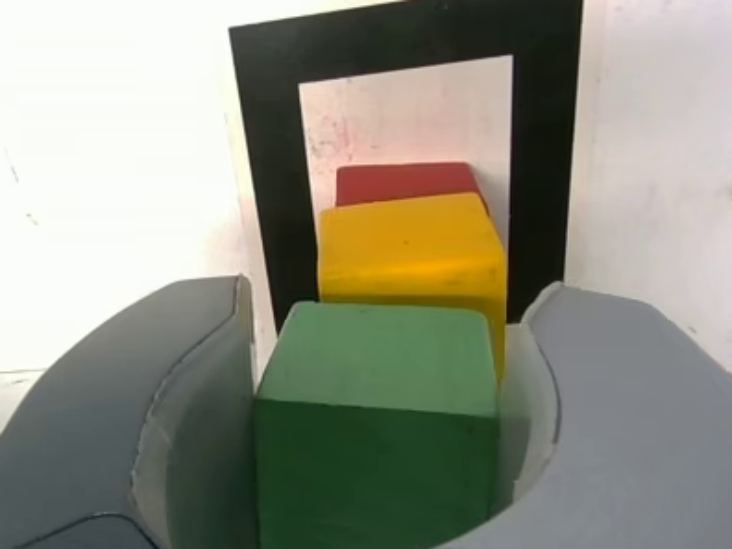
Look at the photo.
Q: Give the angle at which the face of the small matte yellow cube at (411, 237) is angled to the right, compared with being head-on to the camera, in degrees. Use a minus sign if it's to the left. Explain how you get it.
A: Normal (right, down, forward): (-0.08, -0.87, -0.49)
Result: -6
